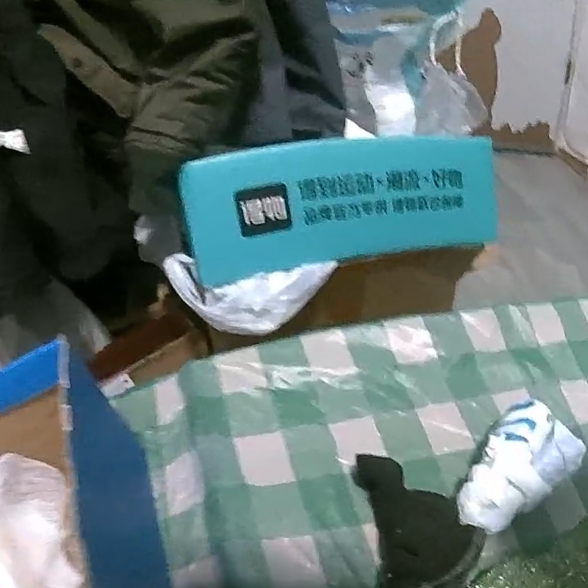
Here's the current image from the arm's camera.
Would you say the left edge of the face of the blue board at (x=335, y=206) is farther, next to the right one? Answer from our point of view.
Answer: Nope.
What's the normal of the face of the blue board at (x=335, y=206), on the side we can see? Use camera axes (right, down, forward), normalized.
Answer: [0.26, 0.28, -0.92]
